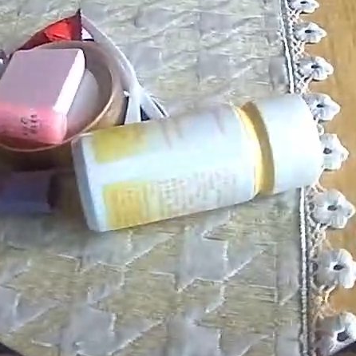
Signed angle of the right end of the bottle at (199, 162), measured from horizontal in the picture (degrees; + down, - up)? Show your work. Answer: Ends: right (318, 127); left (79, 195)
Result: -16
